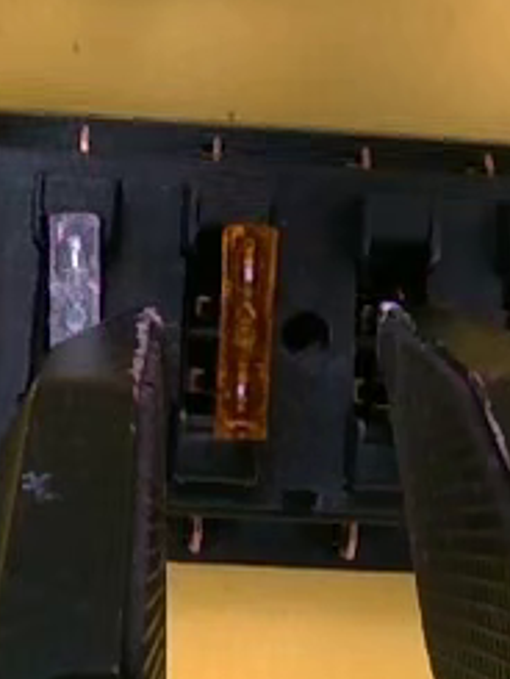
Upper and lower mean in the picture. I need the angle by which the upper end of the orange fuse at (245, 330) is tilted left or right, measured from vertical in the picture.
Right by 2 degrees.
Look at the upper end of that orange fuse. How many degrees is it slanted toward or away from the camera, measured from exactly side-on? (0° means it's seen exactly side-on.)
0 degrees.
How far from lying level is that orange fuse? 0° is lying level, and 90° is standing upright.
5 degrees.
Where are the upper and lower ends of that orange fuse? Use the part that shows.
(248, 222) and (242, 440)
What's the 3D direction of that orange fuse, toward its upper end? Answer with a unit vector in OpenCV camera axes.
x=0.03, y=-1.00, z=0.00
